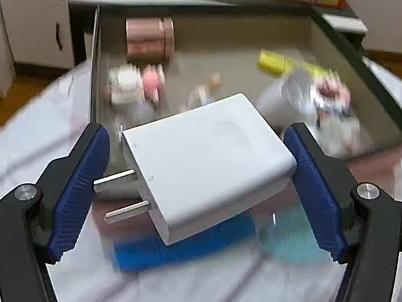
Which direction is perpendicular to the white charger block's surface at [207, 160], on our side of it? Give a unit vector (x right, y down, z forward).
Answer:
[0.06, -0.46, -0.89]
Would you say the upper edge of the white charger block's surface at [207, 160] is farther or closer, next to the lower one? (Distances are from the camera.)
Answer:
farther
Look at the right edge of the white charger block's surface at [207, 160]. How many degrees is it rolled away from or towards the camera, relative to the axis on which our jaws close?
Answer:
away by 1 degree
